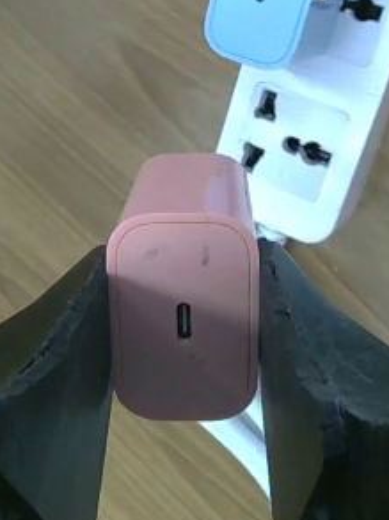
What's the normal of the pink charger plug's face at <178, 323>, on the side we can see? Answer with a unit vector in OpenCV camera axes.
x=-0.07, y=0.35, z=-0.93
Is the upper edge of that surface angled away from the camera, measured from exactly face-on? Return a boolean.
False
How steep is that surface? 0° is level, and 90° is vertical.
21 degrees
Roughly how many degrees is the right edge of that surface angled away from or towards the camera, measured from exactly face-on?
6 degrees towards the camera
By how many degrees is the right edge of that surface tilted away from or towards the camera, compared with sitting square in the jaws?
3 degrees towards the camera
